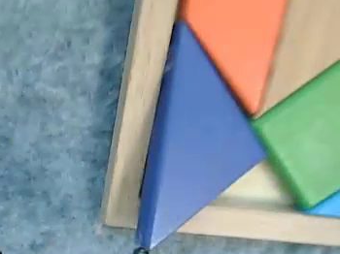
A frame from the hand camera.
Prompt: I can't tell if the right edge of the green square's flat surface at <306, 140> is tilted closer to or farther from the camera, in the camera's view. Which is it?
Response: farther

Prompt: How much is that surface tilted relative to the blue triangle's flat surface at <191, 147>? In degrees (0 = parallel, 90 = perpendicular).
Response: 15 degrees

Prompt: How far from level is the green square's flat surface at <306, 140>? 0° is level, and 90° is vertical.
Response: 2 degrees

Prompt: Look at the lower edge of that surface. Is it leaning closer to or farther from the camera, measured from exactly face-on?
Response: farther

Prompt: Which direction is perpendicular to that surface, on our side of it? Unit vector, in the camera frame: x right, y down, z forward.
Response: (0.27, 0.18, -0.95)

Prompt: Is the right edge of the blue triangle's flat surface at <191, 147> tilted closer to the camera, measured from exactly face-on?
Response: no

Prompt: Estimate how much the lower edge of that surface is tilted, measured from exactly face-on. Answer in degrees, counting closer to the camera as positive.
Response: -3

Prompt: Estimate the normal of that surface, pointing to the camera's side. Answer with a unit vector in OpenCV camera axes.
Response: (0.45, 0.00, -0.89)

